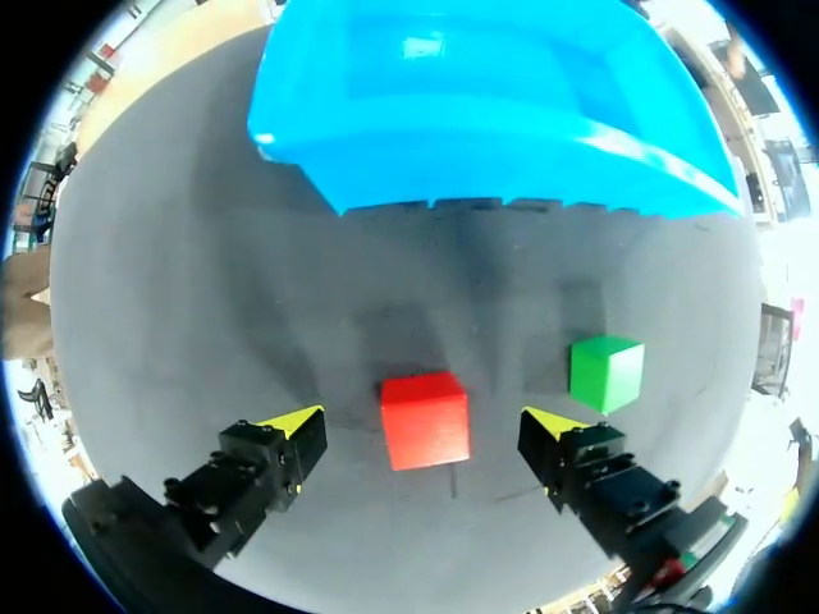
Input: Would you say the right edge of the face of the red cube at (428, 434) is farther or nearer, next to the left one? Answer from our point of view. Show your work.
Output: Normal (right, down, forward): (0.08, 0.06, -0.99)
Result: farther
